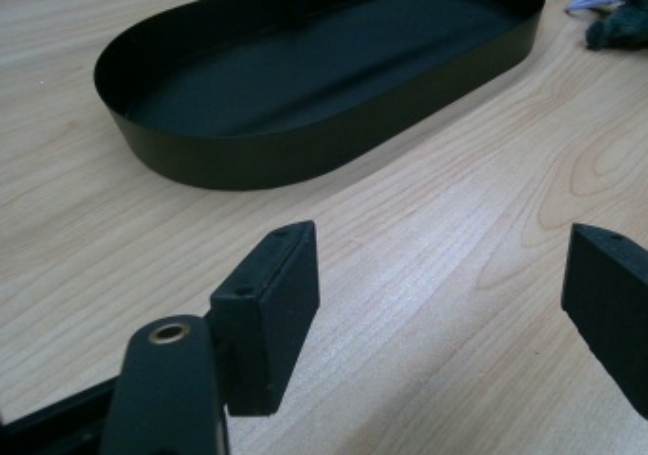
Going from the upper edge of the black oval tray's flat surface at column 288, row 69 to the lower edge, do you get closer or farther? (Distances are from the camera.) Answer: Closer
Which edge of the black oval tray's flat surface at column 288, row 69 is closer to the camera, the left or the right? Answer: The right edge
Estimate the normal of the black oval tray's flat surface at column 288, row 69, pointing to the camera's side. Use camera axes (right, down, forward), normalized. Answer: x=-0.10, y=-0.64, z=-0.76
